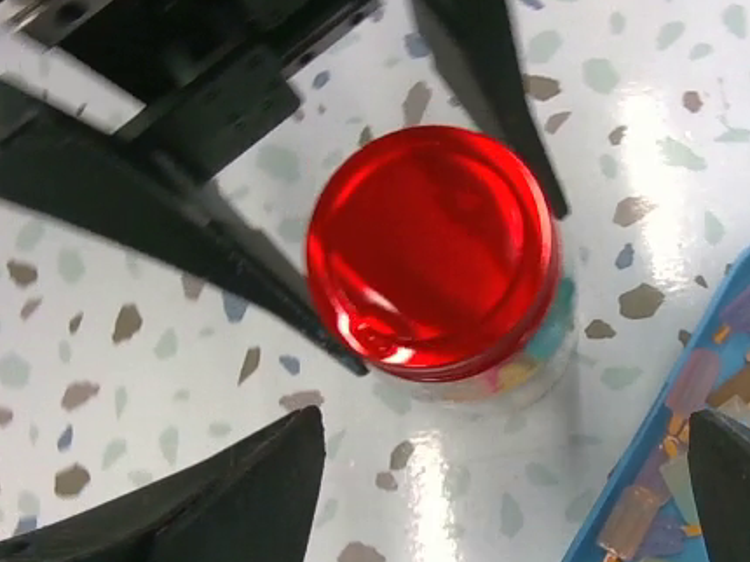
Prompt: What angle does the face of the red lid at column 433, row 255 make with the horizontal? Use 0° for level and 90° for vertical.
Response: 2 deg

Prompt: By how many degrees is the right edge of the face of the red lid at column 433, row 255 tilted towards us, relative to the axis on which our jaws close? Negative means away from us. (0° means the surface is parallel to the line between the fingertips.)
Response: 7

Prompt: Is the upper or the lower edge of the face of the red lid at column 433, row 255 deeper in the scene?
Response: The upper edge

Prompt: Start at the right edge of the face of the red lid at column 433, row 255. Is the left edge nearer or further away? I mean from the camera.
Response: Further away

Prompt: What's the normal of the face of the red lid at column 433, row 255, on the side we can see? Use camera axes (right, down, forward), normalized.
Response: x=-0.31, y=-0.25, z=-0.92

